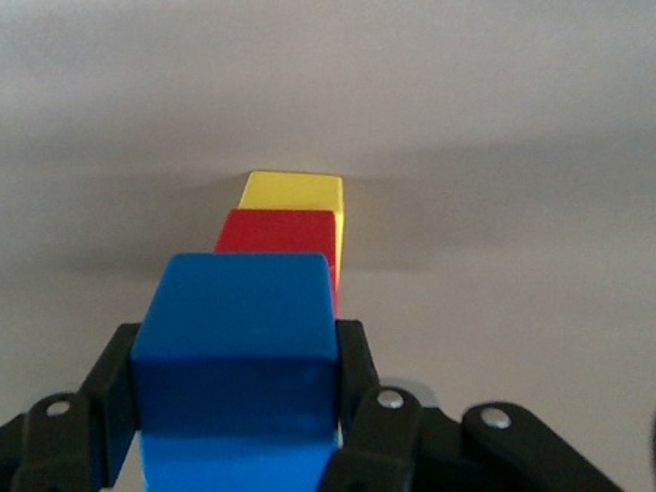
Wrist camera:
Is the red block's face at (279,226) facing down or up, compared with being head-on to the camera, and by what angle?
64° up
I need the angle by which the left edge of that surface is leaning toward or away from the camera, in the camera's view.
0°
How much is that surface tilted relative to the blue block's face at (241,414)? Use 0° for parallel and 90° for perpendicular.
87°
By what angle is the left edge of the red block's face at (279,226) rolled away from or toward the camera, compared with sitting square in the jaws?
0°
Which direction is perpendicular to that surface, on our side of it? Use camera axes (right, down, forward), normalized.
(0.03, -0.89, -0.46)
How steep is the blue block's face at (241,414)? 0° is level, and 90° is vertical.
6°
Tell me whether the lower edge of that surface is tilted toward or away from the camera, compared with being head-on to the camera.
away from the camera
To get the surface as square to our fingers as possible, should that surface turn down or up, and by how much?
turn it 8° up
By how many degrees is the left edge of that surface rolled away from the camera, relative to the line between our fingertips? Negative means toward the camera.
1
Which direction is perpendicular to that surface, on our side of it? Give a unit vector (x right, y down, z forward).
(0.07, 0.42, -0.90)
